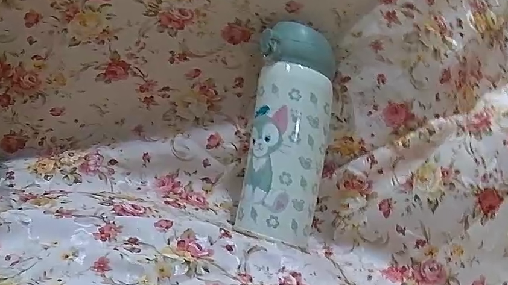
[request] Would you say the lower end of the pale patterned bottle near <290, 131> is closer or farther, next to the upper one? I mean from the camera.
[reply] closer
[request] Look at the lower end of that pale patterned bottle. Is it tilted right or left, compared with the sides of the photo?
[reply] left
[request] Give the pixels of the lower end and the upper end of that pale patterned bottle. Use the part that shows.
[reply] <269, 239> and <301, 24>
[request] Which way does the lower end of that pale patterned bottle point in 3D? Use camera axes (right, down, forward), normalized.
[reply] x=-0.20, y=0.97, z=-0.14
